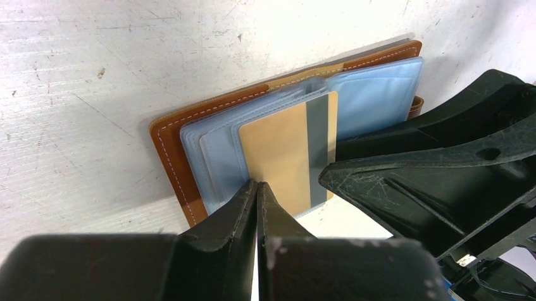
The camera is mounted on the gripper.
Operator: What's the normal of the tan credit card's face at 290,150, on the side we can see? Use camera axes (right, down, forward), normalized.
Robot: (0.41, 0.52, -0.75)
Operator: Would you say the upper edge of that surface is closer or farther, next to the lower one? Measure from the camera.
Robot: closer
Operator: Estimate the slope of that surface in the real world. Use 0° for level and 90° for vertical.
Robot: 5 degrees
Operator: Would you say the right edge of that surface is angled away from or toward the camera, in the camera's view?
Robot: away
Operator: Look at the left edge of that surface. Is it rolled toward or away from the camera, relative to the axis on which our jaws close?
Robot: toward
